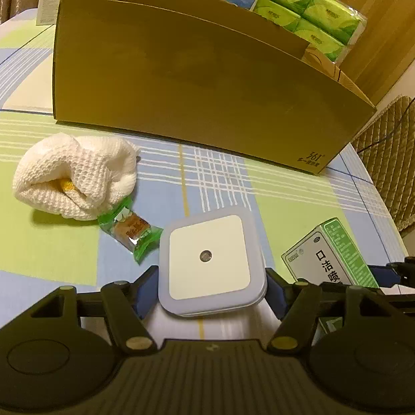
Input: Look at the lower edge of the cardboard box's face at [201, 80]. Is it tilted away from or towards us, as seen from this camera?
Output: away
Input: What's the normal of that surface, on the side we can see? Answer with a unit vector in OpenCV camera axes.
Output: [0.08, 0.84, -0.53]
